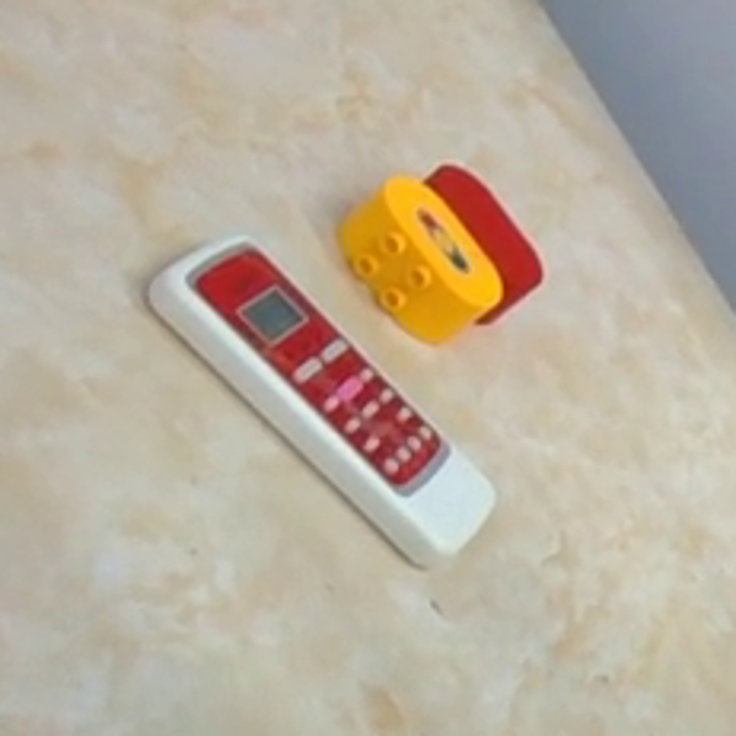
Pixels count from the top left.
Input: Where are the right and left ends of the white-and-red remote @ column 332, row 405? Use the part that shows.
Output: column 469, row 538 and column 181, row 257
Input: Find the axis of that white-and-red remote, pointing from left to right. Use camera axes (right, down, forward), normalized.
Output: [0.68, 0.73, -0.01]
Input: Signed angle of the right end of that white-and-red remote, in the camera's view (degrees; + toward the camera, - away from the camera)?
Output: 0
